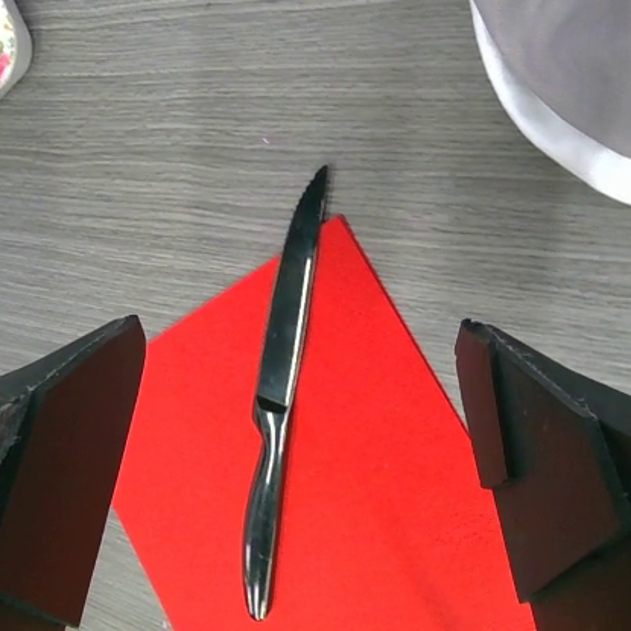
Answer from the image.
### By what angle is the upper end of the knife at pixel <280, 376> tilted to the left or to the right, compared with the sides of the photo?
to the right by 8 degrees

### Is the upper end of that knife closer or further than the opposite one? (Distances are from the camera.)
closer

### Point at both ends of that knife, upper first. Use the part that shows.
<310, 164> and <246, 618>

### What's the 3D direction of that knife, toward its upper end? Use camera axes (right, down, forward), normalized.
[0.14, -0.95, -0.28]

